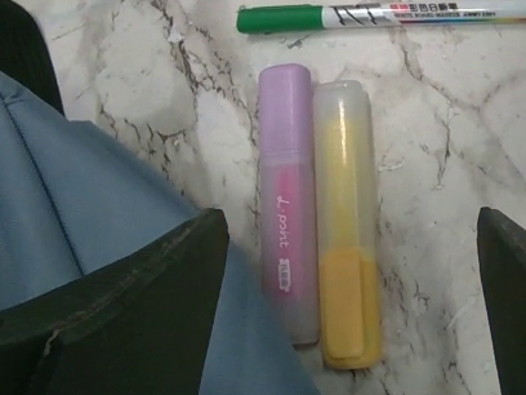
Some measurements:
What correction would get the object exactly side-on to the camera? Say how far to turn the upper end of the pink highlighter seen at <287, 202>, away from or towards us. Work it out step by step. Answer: Ends: upper <282, 65>; lower <293, 345>
Axis, lower to upper (right, down, forward): (-0.03, -0.99, 0.15)
Result: turn it 9° towards us
